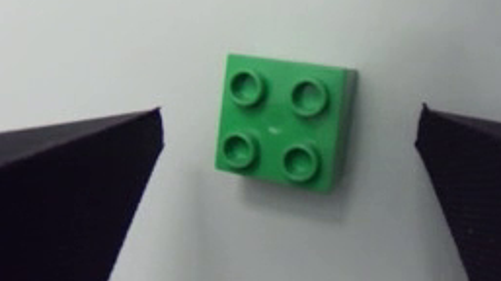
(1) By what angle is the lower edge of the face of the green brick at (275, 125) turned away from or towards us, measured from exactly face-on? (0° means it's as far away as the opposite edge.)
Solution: 9° away
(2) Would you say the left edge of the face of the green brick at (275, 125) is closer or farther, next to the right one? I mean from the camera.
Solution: farther
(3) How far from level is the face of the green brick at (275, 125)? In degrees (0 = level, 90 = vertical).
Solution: 3°
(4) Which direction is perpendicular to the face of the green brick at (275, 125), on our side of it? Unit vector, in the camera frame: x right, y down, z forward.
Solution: [-0.34, 0.18, -0.92]
